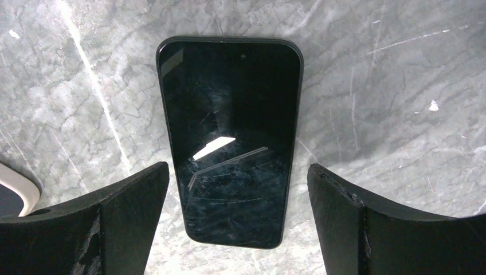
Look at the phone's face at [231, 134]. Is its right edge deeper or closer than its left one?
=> closer
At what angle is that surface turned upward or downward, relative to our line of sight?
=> 30° down
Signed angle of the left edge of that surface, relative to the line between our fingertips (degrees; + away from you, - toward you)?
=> 5
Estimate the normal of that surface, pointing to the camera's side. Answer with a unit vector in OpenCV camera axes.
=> x=-0.10, y=0.51, z=-0.86
